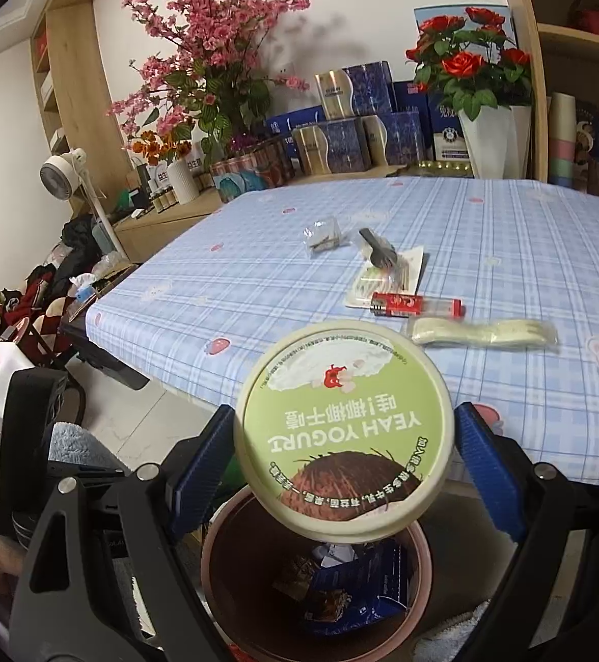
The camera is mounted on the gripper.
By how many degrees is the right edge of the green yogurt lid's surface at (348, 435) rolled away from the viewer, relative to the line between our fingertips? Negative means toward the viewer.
-5

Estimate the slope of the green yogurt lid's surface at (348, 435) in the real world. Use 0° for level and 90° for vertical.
18°

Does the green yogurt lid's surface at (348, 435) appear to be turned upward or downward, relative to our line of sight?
Up

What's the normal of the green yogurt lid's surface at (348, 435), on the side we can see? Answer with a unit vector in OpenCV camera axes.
[-0.22, -0.50, -0.84]

